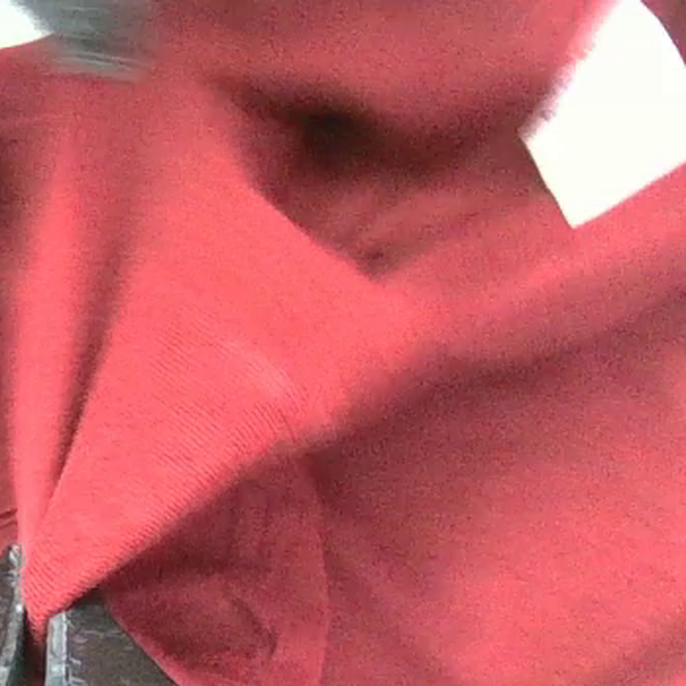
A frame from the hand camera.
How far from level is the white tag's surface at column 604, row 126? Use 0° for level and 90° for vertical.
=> 11°
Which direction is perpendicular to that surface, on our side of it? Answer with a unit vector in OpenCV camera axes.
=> x=0.03, y=0.04, z=-1.00
